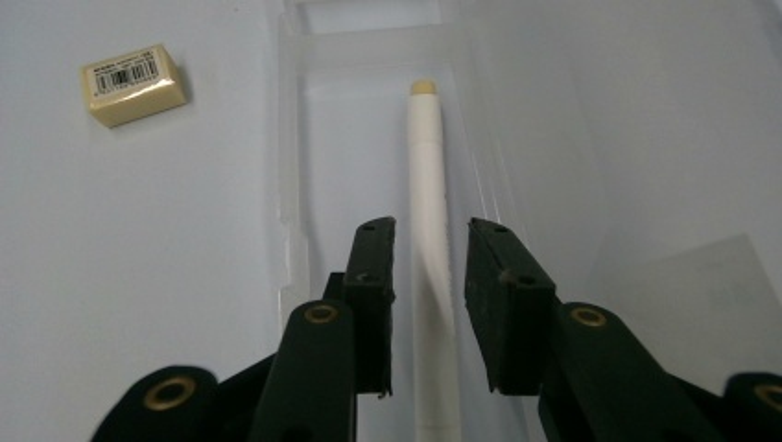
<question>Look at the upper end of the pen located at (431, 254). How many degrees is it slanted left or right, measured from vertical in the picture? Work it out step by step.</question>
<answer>Ends: upper (422, 80); lower (439, 441)
Result: 3 degrees left</answer>
